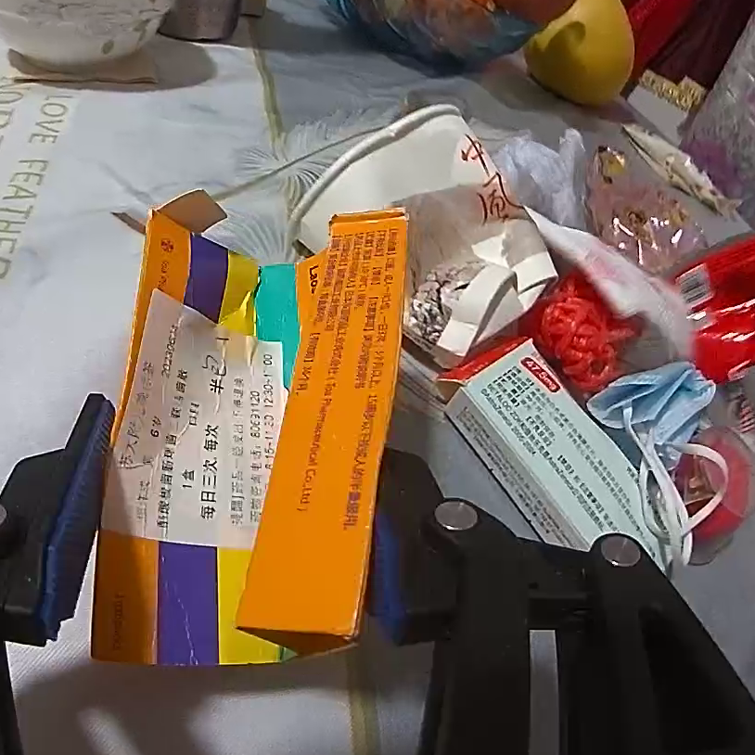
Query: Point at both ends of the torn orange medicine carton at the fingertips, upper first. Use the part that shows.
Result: <366, 206> and <289, 650>
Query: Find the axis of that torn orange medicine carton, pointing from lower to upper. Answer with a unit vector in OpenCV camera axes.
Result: [0.09, -0.86, 0.50]
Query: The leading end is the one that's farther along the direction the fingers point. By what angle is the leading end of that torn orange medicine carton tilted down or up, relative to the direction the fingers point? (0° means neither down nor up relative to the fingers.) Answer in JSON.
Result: {"direction": "up", "degrees": 35}
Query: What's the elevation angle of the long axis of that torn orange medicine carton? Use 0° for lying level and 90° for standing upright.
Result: 9 degrees
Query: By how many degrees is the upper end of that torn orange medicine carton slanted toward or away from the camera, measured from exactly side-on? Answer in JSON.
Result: {"direction": "away", "degrees": 29}
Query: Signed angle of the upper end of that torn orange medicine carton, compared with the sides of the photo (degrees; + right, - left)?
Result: 10
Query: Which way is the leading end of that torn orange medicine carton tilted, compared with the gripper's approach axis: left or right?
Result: right
